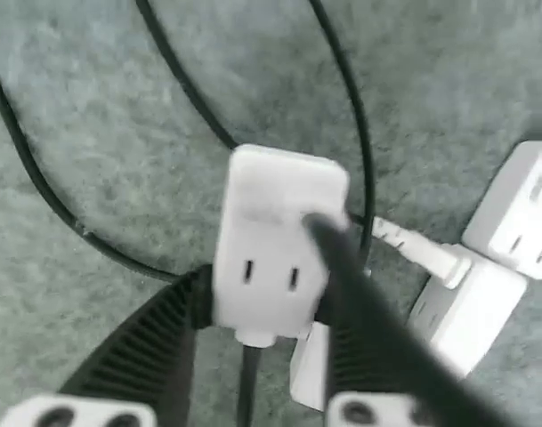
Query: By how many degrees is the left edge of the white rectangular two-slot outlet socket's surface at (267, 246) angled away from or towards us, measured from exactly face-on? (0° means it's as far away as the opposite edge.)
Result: away by 4 degrees
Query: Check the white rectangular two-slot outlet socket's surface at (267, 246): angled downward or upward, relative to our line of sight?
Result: down
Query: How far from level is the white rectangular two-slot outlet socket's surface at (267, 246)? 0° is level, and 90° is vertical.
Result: 9 degrees
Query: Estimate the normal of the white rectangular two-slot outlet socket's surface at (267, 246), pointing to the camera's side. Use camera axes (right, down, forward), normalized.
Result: (-0.06, 0.28, -0.96)
